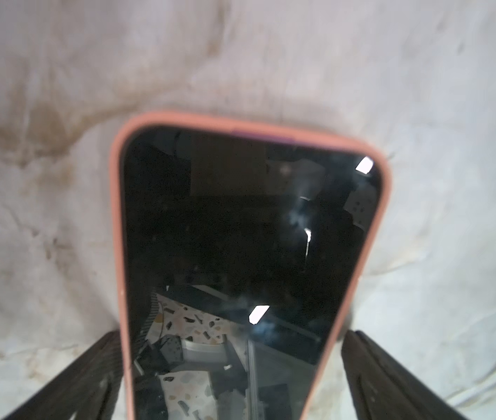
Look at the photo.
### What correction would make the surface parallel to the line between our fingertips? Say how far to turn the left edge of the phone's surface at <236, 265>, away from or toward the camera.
turn it away from the camera by 2 deg

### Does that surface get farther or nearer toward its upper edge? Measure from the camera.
nearer

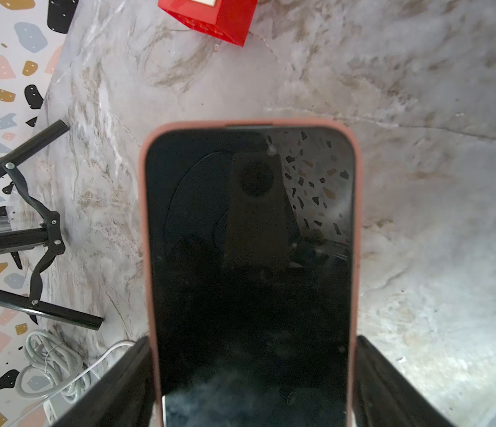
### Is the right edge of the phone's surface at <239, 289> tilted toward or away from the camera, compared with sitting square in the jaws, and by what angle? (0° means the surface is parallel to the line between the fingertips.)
0 deg

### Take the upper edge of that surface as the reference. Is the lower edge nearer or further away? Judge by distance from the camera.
further away

